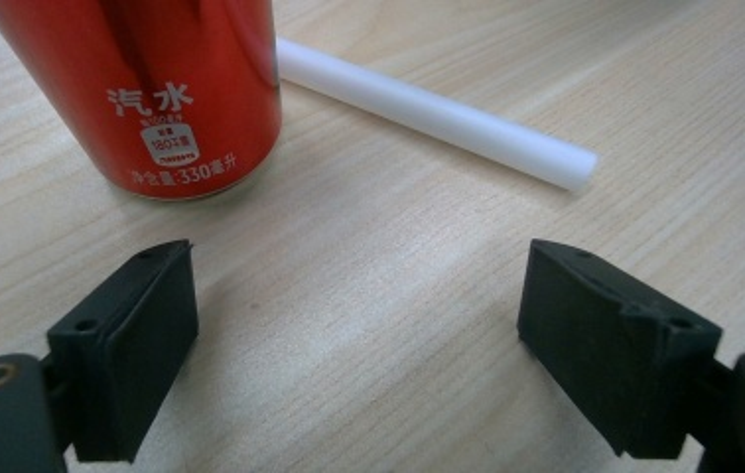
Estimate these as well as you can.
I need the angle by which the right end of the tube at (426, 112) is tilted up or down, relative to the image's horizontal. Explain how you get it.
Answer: Ends: right (591, 174); left (272, 54)
Result: down by 21°
